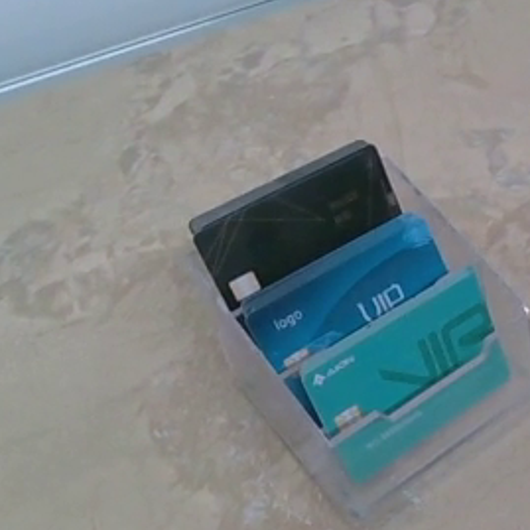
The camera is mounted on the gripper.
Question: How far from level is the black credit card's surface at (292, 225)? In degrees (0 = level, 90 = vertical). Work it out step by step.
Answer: Normal (right, down, forward): (0.30, 0.01, -0.95)
Up: (-0.16, -0.68, -0.71)
Result: 51°

